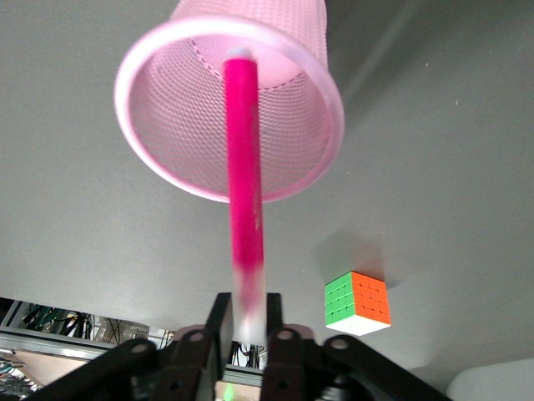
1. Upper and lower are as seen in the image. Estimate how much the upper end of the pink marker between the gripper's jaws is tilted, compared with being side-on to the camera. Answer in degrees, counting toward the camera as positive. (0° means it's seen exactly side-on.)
16
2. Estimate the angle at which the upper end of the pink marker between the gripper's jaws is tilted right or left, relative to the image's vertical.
left by 1°
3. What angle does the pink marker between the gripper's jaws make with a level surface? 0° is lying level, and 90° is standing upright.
38°
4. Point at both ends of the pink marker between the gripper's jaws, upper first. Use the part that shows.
242,48 and 248,344
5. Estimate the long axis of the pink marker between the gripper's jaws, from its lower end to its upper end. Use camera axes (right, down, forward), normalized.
(0.00, -0.97, -0.24)
